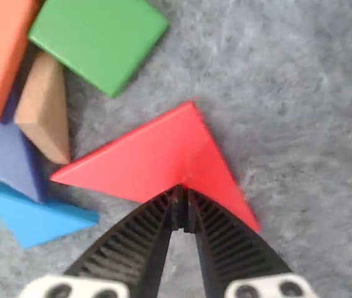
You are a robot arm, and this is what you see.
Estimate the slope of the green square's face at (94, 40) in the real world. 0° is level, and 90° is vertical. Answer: 6 degrees.
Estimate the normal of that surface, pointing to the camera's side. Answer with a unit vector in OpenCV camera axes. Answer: (0.04, 0.39, -0.92)
